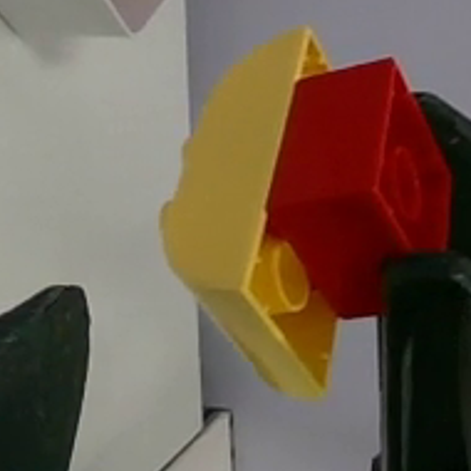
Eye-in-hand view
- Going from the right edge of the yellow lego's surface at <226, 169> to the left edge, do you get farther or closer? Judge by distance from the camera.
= Farther.
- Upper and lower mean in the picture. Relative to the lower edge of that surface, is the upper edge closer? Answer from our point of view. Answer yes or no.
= No.
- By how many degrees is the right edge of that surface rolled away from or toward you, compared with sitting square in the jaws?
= Toward by 22 deg.
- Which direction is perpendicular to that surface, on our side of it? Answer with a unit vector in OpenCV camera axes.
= x=-0.42, y=-0.63, z=-0.66
